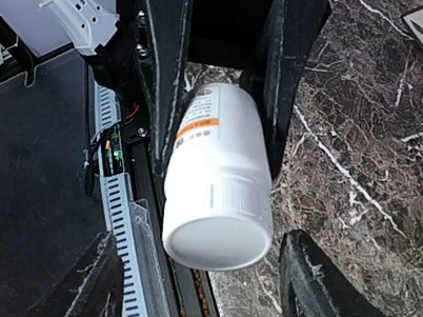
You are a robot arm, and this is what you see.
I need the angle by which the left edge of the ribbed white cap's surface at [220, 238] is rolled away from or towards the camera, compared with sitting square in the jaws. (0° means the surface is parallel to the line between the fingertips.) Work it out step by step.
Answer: Normal (right, down, forward): x=0.03, y=0.65, z=-0.76
Line between the fingertips: x=1.00, y=-0.01, z=0.02
Result: 0°.
